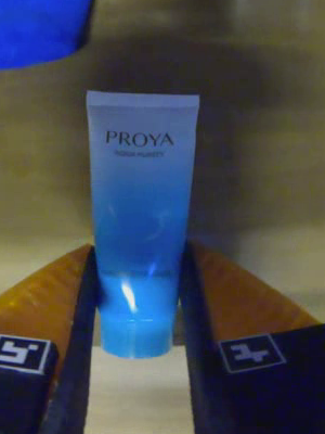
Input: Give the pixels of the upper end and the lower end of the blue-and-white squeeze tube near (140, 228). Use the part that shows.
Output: (145, 93) and (135, 358)
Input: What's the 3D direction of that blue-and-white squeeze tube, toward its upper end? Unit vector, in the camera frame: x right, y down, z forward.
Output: [0.04, -0.94, -0.33]
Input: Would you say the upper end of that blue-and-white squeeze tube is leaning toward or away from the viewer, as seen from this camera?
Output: Toward
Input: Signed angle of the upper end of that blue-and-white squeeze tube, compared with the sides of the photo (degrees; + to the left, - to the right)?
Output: -2
